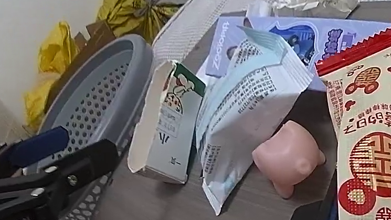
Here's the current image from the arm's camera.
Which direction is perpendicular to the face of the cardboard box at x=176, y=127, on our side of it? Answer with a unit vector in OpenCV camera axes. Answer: x=0.66, y=-0.12, z=-0.74
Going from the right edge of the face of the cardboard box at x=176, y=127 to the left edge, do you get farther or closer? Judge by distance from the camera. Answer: closer
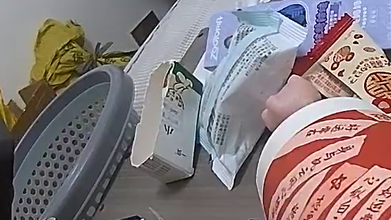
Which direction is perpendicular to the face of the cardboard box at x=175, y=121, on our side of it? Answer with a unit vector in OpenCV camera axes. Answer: x=0.70, y=-0.31, z=-0.64
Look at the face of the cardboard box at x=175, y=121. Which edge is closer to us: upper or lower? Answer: lower
